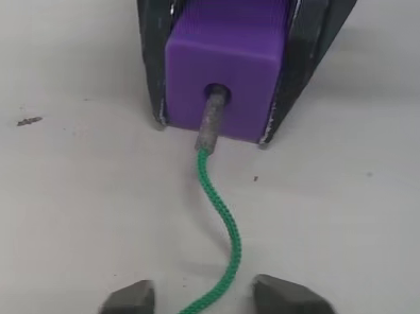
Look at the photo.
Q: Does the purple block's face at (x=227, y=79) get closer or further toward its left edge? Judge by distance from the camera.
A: further
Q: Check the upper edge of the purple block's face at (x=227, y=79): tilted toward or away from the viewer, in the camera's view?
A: toward the viewer
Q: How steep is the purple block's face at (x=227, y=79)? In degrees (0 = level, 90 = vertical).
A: 89 deg
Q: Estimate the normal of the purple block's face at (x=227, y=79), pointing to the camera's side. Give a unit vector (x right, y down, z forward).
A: x=-0.20, y=0.71, z=-0.67
